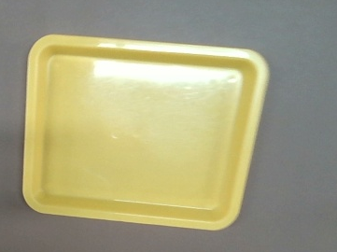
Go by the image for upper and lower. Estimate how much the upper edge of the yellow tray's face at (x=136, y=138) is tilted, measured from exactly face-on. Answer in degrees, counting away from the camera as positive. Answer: -8
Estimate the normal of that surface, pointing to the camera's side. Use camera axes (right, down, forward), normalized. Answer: [0.16, 0.10, -0.98]
